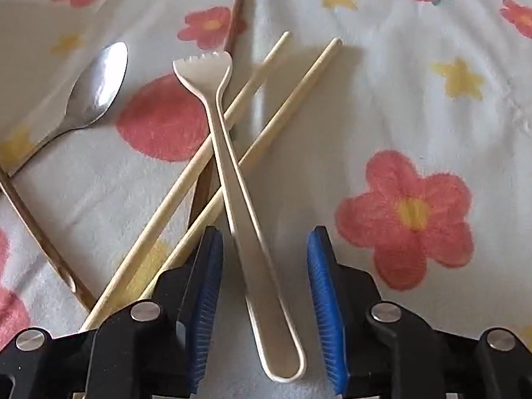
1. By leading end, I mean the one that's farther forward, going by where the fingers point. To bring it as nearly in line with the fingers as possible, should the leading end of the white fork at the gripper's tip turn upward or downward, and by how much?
Turn it downward by 43 degrees
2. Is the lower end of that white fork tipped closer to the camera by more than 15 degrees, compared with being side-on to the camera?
Yes
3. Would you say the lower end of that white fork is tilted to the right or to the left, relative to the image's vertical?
To the right
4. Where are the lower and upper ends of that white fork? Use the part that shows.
(289, 381) and (199, 54)
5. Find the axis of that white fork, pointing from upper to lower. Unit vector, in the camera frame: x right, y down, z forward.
[0.27, 0.88, -0.39]
